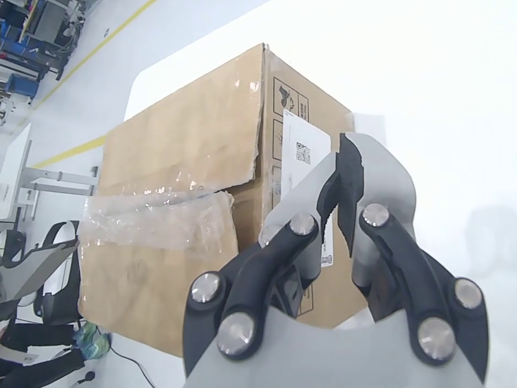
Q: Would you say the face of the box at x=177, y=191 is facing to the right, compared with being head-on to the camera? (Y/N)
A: N
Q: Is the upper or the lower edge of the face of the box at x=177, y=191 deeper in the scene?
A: the upper edge
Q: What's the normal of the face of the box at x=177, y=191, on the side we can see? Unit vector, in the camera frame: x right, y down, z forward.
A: x=-0.74, y=-0.14, z=-0.66
